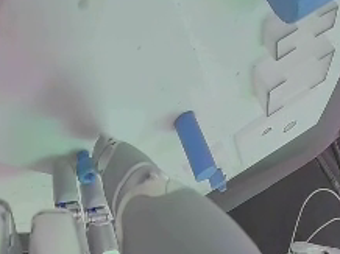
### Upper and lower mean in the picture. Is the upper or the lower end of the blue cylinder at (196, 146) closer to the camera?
The lower end

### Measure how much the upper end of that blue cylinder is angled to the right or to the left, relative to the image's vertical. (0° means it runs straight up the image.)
To the left by 24°

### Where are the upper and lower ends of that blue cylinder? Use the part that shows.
(181, 115) and (209, 178)

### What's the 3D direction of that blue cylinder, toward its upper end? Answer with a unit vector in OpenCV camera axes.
x=-0.38, y=-0.72, z=0.58

